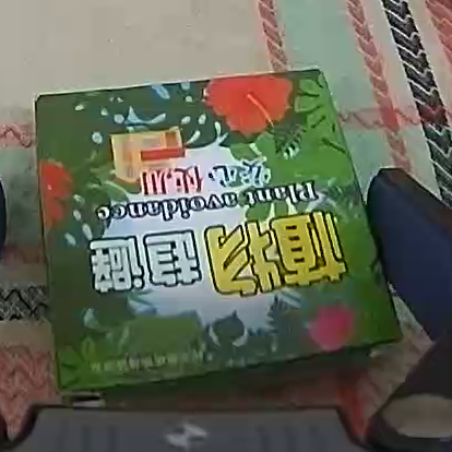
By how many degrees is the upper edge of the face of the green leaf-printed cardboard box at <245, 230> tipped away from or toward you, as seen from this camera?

Away by 32 degrees.

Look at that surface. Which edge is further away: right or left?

Right.

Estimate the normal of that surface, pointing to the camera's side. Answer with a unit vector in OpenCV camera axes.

[0.13, -0.53, -0.84]

